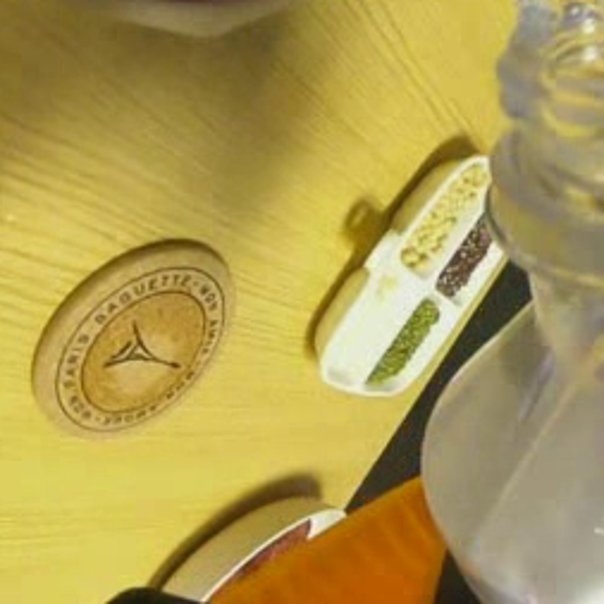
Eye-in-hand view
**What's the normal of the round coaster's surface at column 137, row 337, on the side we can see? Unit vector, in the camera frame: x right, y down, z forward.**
(0.76, 0.48, -0.44)

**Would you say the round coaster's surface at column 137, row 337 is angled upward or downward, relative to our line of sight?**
Down.

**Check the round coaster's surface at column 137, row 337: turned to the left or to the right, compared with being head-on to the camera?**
Right.

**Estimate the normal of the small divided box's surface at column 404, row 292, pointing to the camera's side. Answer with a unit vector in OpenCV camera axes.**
(0.69, 0.44, -0.58)

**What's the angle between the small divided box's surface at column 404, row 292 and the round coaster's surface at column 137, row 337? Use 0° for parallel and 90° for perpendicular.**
9°.

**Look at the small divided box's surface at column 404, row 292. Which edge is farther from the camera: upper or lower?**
Lower.

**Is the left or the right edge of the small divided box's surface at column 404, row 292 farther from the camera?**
Right.

